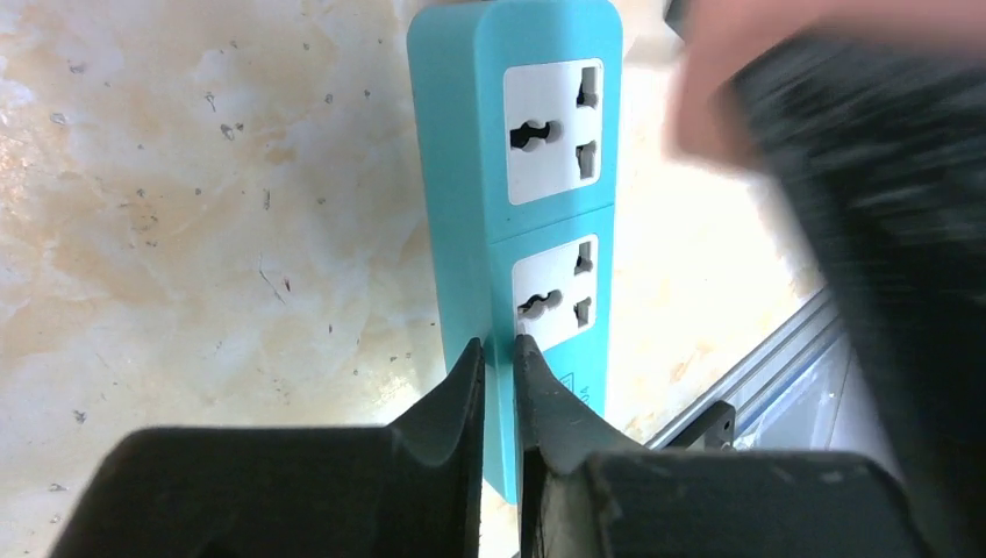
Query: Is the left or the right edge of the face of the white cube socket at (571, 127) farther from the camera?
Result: right
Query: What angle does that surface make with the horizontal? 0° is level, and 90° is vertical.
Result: 2 degrees
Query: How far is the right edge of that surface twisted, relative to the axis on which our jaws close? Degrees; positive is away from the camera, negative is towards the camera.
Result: 35
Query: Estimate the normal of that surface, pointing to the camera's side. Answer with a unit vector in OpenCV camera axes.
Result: (0.57, 0.31, -0.77)
